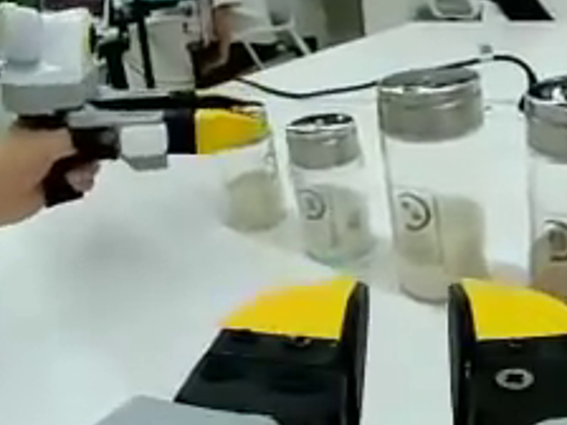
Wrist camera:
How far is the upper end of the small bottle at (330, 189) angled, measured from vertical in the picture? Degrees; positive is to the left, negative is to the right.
8

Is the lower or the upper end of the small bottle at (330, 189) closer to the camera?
the upper end

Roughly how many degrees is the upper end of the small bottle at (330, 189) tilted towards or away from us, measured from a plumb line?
1 degree away from us

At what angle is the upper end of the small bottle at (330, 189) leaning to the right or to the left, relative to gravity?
2 degrees to the right

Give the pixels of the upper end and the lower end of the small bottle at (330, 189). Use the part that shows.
(321, 115) and (341, 263)

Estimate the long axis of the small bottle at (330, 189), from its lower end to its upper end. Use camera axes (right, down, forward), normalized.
[-0.15, -0.89, -0.43]

